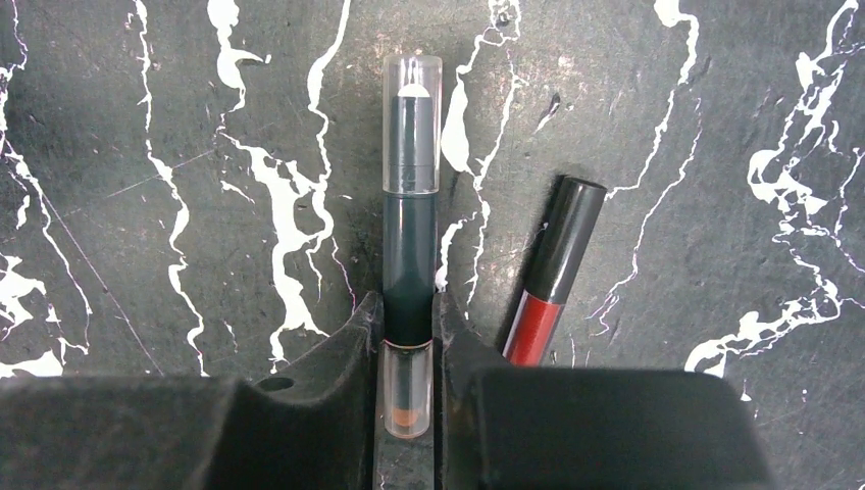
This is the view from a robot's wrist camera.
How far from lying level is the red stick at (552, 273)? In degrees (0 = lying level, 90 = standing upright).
2°
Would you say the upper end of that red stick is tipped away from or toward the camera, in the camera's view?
toward
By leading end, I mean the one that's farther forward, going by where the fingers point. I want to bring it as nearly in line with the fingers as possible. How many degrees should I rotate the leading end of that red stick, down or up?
turn it 60° down
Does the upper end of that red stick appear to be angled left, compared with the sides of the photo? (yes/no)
no
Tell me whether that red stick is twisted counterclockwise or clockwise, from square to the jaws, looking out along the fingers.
clockwise
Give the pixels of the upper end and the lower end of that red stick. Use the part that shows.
(584, 180) and (519, 365)
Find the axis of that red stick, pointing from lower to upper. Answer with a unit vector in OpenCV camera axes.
[0.23, -0.92, -0.32]
